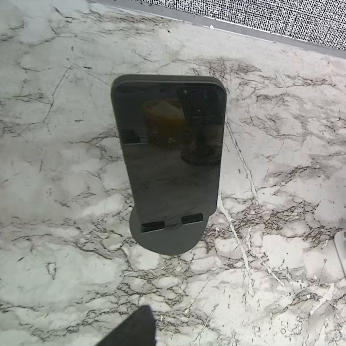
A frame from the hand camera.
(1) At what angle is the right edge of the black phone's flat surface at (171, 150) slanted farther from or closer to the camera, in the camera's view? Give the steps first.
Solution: Normal (right, down, forward): x=0.11, y=0.73, z=-0.68
Result: 7 degrees farther.
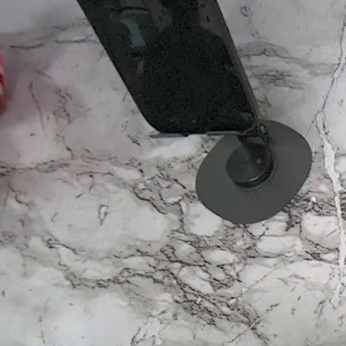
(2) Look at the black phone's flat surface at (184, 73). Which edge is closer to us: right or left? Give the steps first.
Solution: Normal (right, down, forward): x=-0.45, y=0.52, z=-0.72
Result: Right.
